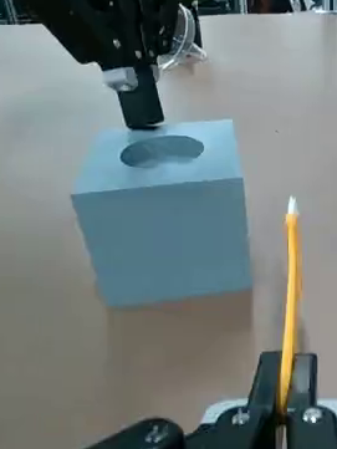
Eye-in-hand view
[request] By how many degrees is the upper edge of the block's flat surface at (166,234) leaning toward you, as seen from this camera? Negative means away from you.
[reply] 35
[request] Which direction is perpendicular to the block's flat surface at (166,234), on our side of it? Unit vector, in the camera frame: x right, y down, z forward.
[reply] (-0.03, 0.56, -0.83)
